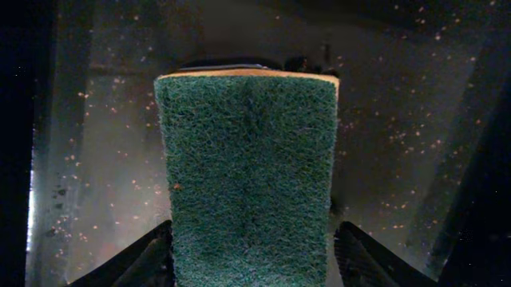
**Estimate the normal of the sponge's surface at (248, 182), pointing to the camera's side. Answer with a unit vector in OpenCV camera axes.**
x=-0.02, y=0.20, z=-0.98

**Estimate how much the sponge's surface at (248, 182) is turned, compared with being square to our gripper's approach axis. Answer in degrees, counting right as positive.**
-1

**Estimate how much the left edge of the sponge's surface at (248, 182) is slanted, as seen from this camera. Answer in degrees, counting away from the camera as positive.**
3

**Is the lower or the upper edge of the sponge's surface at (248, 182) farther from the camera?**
lower

